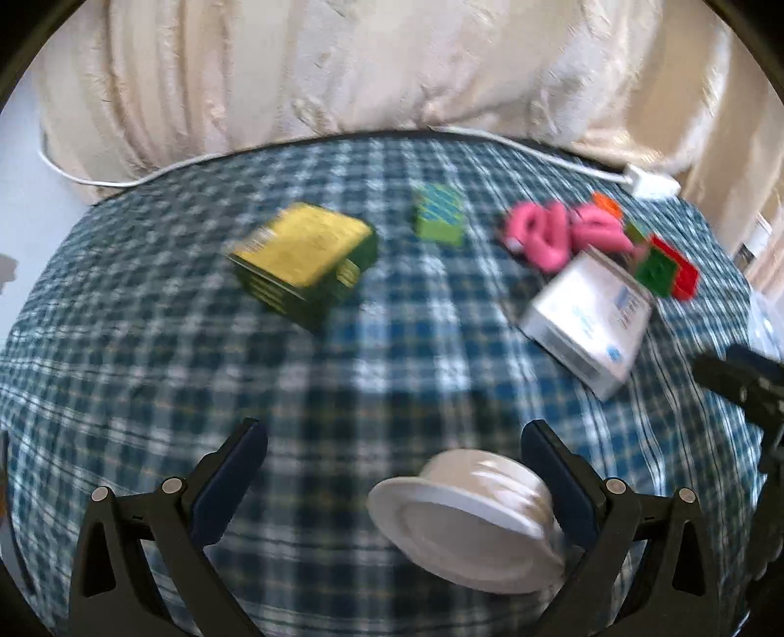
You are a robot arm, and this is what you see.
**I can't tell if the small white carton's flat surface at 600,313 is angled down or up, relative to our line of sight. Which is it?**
up

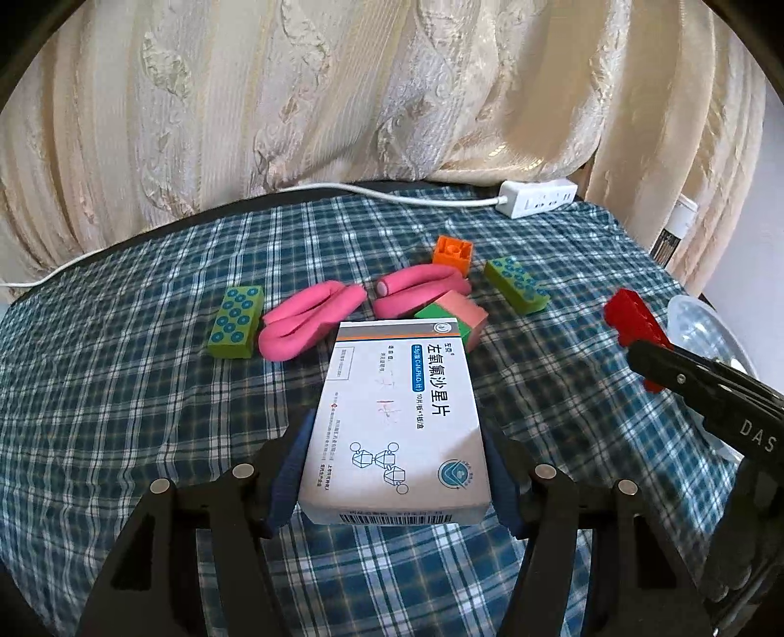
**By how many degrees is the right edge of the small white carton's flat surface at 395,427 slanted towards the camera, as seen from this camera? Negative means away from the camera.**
3

